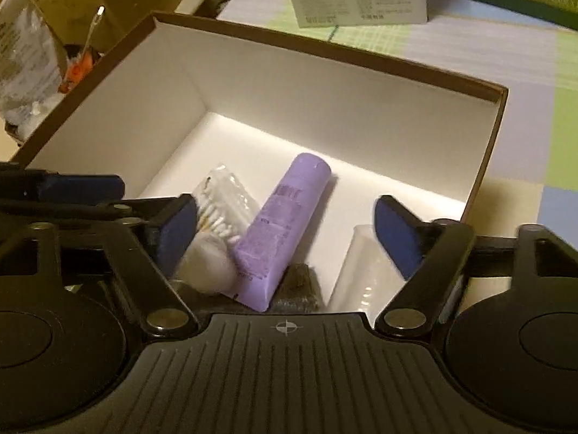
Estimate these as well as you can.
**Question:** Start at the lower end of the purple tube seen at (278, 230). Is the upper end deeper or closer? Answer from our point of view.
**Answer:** deeper

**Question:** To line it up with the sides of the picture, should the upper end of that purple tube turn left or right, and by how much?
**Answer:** turn it left by 28 deg

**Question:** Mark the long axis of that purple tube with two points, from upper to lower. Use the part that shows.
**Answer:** (317, 156) and (238, 302)

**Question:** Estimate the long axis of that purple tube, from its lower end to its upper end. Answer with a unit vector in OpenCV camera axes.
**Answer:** [0.44, -0.84, 0.32]

